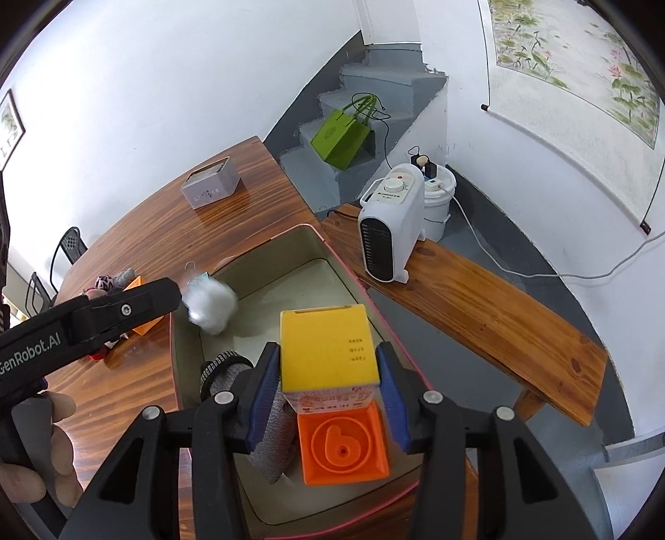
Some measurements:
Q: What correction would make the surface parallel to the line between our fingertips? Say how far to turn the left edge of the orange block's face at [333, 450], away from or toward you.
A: Turn it toward me by 15 degrees
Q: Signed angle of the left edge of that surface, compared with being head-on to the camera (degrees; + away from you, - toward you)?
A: 14
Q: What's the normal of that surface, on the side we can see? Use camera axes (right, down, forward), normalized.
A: (-0.24, -0.63, -0.74)
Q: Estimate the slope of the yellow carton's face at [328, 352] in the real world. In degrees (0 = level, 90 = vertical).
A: 13 degrees
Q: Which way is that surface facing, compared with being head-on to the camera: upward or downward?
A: Up
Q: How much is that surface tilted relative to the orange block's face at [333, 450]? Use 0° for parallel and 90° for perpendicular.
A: 14 degrees
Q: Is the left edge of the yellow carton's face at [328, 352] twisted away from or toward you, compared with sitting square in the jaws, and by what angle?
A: Away by 1 degree
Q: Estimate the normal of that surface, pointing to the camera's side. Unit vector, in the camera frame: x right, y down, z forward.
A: (-0.01, -0.68, -0.74)
